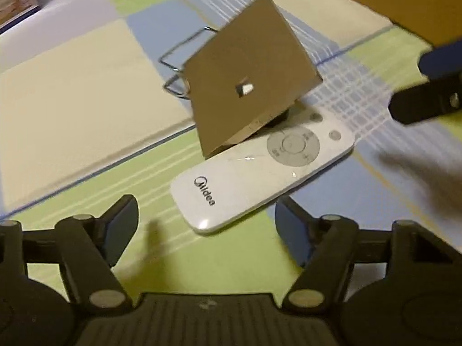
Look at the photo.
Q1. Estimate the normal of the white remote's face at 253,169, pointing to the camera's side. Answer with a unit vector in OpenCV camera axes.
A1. x=-0.02, y=-0.52, z=-0.85

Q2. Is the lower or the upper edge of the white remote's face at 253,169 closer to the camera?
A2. The lower edge

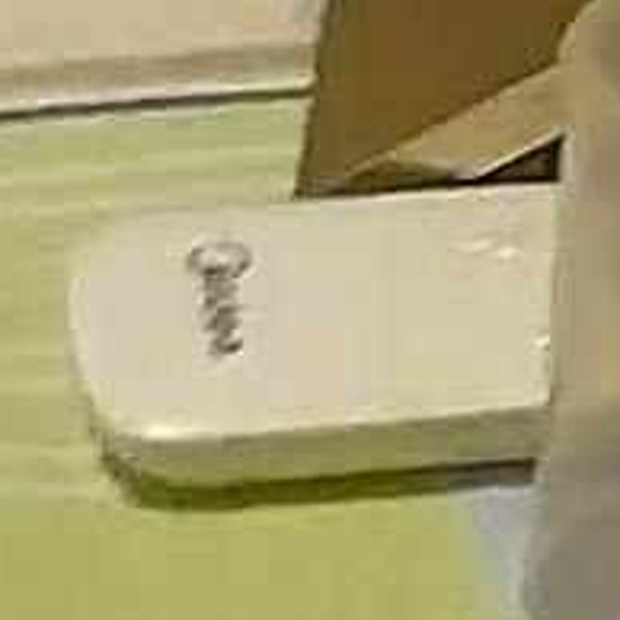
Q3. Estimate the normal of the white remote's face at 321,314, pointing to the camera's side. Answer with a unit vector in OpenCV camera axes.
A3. x=0.03, y=-0.72, z=-0.69

